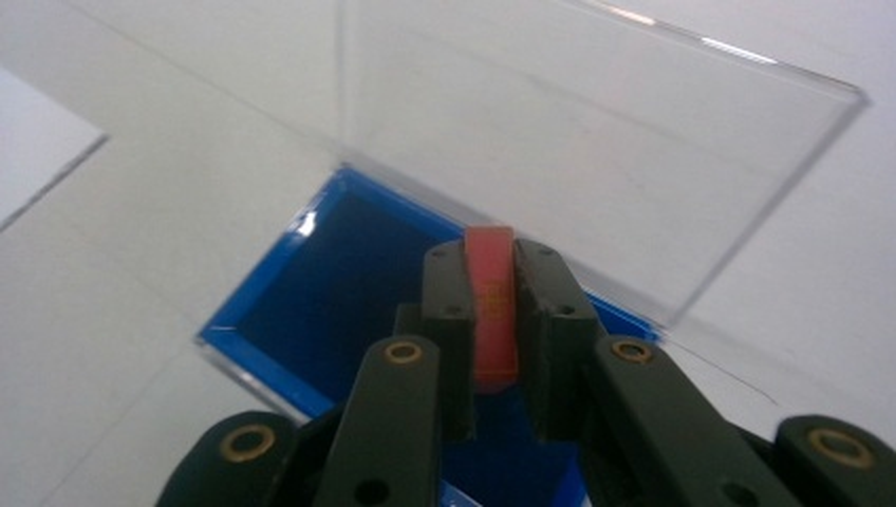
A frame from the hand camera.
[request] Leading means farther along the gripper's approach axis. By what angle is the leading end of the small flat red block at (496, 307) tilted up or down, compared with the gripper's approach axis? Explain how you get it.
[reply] Ends: upper (488, 225); lower (503, 391)
Axis, lower to upper (right, down, forward): (-0.03, -0.87, 0.50)
Fingers: (-0.01, -0.31, 0.95)
Result: 42 degrees up
